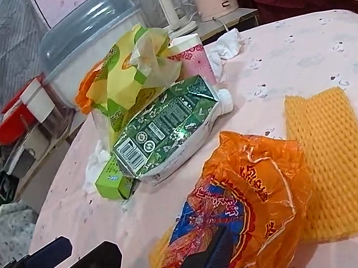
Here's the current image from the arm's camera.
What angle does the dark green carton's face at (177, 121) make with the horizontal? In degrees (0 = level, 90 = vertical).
42°

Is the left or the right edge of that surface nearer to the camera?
Right

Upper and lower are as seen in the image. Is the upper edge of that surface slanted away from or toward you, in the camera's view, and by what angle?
20° away

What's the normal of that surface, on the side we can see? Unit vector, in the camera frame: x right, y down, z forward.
x=-0.15, y=-0.30, z=-0.94

